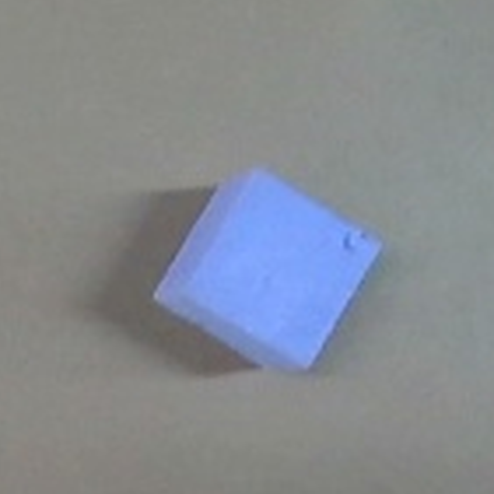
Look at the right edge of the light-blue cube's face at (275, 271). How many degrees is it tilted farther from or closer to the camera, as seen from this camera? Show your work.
Normal (right, down, forward): x=0.20, y=-0.07, z=-0.98
Result: 13° farther
